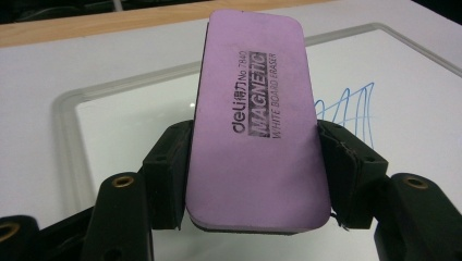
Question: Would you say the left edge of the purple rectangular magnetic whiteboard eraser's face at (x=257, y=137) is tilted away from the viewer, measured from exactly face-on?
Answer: No.

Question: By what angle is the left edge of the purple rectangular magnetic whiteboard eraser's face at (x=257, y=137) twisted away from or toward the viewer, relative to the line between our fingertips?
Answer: Toward by 6 degrees.

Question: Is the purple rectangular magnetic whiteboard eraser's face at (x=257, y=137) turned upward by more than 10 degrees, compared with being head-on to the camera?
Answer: Yes.

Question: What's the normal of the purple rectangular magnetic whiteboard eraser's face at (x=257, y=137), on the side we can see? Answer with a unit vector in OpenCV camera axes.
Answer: x=0.10, y=-0.47, z=-0.87

